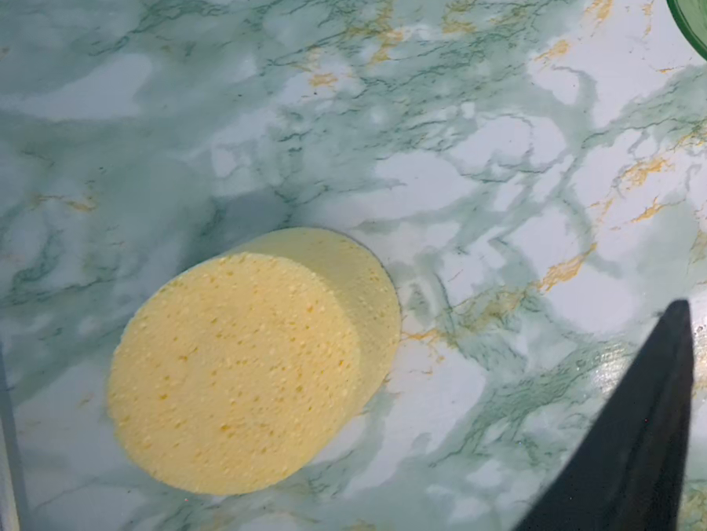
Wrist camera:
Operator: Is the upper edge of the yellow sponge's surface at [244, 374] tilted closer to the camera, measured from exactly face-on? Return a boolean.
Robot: True
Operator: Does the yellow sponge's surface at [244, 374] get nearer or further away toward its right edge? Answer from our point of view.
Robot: Nearer.
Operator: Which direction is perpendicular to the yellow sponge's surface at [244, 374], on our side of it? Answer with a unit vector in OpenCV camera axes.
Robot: x=-0.46, y=0.30, z=-0.84
